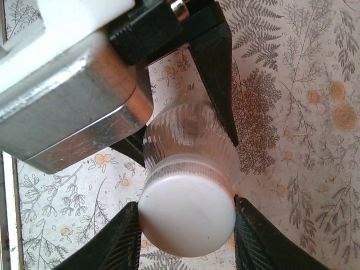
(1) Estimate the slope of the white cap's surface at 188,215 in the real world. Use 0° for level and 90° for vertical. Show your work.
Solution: Normal (right, down, forward): x=-0.06, y=0.26, z=-0.97
Up: x=0.11, y=-0.09, z=-0.99
Result: 22°
